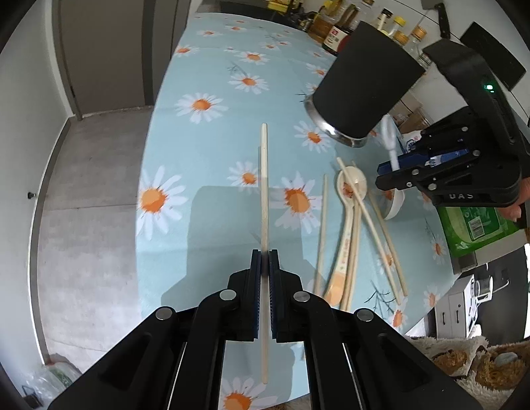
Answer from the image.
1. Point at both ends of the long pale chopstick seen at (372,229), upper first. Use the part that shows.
(337,157) and (398,305)
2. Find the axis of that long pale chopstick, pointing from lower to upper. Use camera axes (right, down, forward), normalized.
[-0.40, -0.90, 0.17]
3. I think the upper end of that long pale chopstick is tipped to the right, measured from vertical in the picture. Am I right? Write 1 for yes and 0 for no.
0
